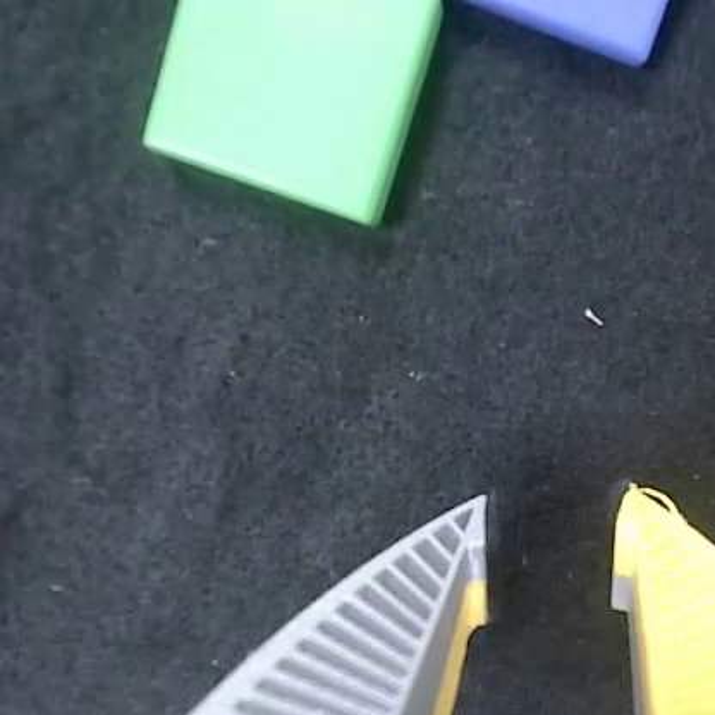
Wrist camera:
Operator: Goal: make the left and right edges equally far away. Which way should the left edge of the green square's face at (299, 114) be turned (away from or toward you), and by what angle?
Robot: turn it toward me by 12 degrees
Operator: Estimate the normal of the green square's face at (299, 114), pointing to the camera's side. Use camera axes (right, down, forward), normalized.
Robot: (-0.16, 0.09, -0.98)
